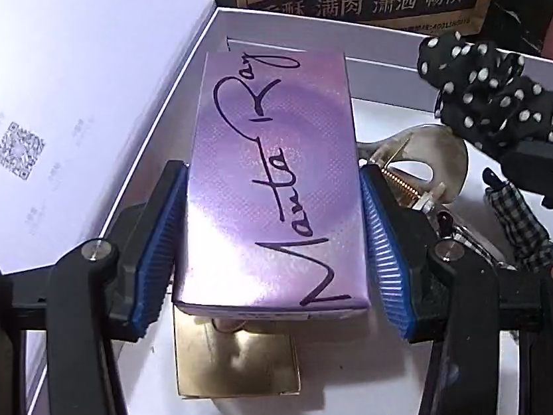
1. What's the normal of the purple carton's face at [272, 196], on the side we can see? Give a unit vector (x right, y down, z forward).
(0.02, -0.28, -0.96)
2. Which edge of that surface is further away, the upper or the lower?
Upper.
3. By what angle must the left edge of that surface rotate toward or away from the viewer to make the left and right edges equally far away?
Turn it away from the viewer by 1 deg.
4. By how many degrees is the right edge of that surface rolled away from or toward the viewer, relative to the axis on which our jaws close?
0 deg.
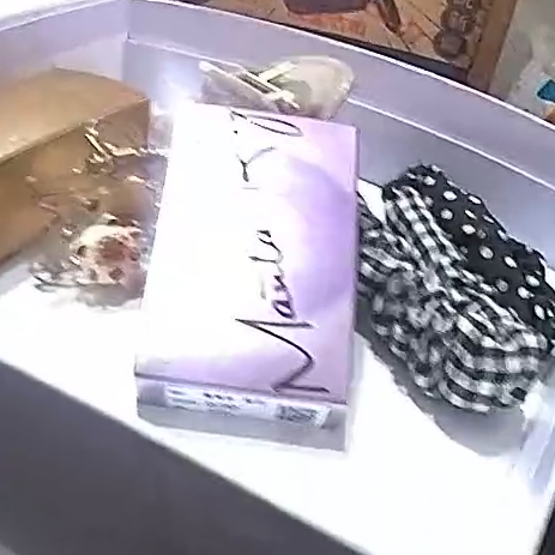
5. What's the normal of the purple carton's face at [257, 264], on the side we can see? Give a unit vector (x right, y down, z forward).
(0.15, -0.52, -0.84)
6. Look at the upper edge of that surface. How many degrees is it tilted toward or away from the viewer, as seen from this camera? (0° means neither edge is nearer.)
Away by 33 deg.
